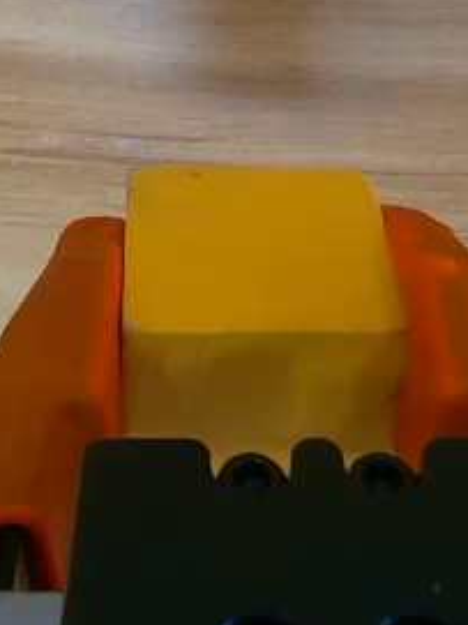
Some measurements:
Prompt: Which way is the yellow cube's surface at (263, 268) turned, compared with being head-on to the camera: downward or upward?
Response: up

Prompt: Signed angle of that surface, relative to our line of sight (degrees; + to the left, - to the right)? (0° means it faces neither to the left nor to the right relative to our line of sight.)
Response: -5

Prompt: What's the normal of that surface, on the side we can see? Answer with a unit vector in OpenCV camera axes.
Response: (0.05, -0.64, -0.77)

